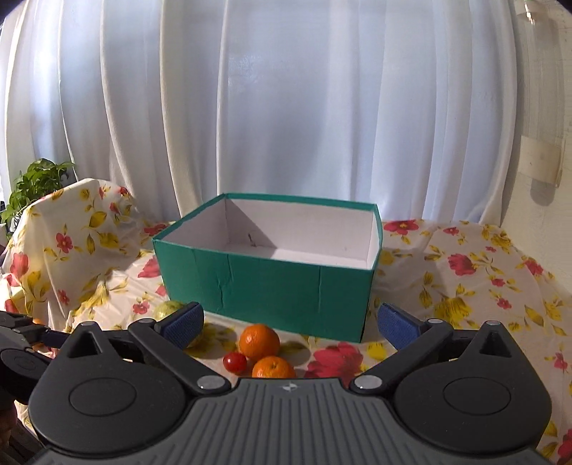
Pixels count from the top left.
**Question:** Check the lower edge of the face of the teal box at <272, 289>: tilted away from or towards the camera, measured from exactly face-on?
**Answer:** away from the camera

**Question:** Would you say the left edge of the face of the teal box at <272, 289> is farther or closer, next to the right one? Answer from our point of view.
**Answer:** farther

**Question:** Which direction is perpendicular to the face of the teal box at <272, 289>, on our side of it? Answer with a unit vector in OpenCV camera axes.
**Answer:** x=-0.29, y=0.42, z=-0.86

